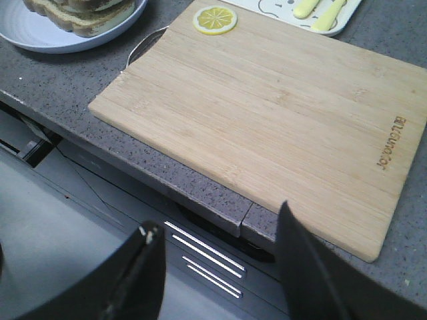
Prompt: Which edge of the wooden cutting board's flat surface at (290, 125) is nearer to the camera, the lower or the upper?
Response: lower

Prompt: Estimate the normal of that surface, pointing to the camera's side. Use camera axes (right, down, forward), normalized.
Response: x=-0.05, y=-0.50, z=-0.86

